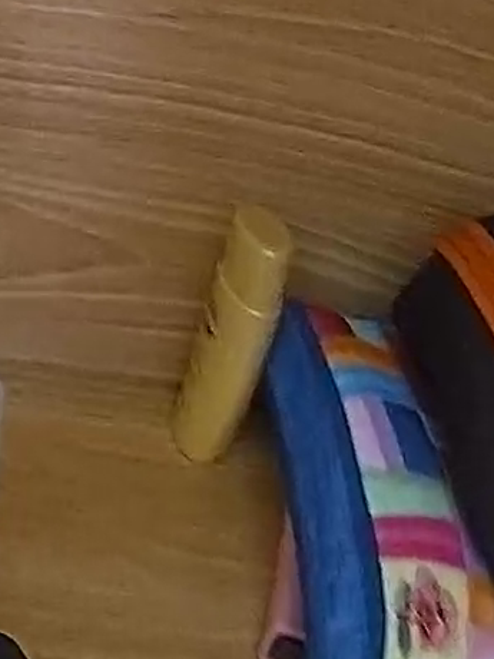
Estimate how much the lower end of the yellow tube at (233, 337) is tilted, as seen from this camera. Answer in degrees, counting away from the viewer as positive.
31
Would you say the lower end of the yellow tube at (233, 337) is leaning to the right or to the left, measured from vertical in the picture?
Left.
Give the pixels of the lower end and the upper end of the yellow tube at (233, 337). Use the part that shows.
(191, 463) and (267, 208)
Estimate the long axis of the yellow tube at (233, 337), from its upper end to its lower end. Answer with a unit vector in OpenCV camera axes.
[-0.28, 0.83, 0.49]
